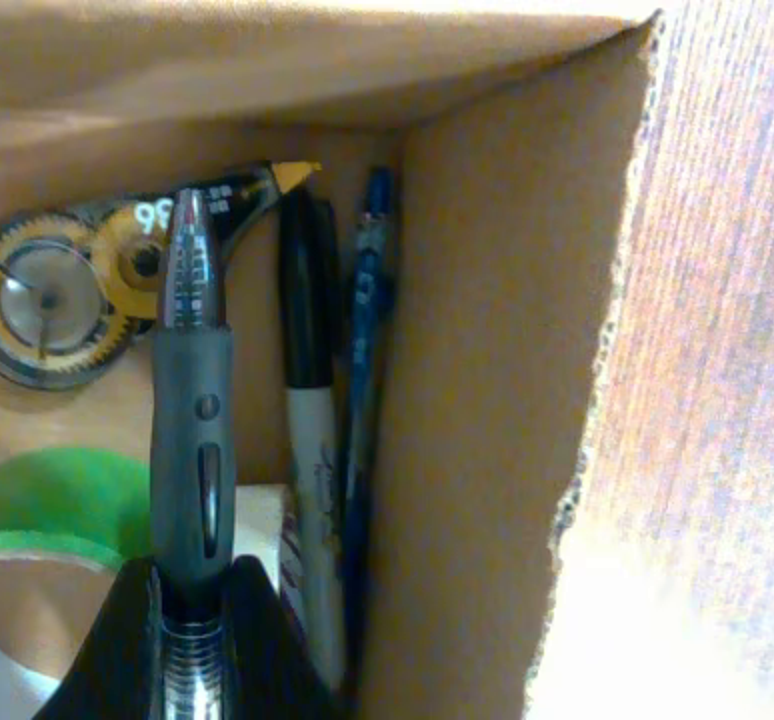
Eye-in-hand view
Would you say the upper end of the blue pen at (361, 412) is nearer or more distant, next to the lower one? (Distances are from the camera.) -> Nearer
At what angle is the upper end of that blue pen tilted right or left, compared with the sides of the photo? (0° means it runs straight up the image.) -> 3° right
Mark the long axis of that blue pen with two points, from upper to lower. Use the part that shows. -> (372, 169) and (348, 665)
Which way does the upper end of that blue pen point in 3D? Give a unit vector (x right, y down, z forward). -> (0.05, -0.97, -0.24)
